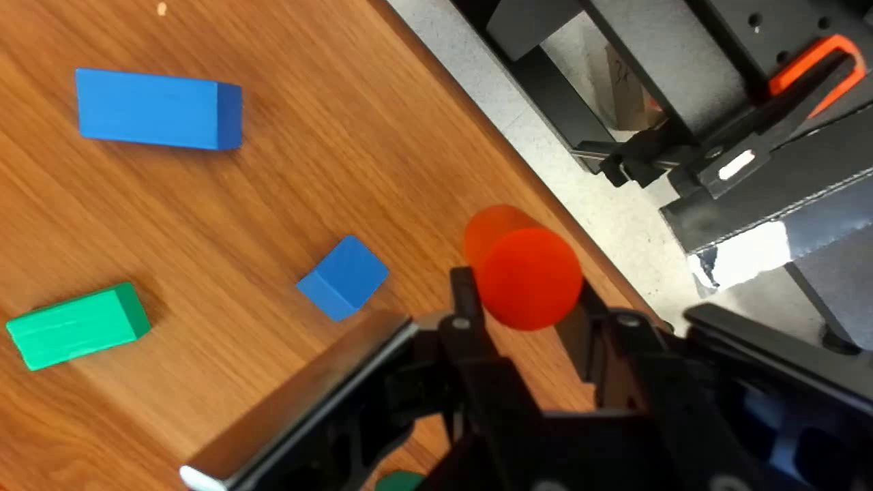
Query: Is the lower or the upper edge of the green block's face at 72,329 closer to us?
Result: upper
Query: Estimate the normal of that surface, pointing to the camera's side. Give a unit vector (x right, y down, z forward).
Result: x=0.01, y=0.17, z=-0.98
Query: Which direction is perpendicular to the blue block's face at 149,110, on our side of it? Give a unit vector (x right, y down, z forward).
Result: x=-0.03, y=0.21, z=-0.98
